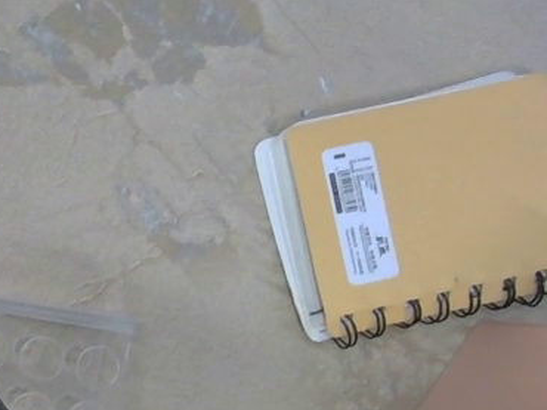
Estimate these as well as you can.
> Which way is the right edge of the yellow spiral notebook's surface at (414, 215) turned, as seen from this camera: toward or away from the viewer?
Away.
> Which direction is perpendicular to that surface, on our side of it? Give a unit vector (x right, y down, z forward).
x=0.49, y=-0.15, z=-0.86
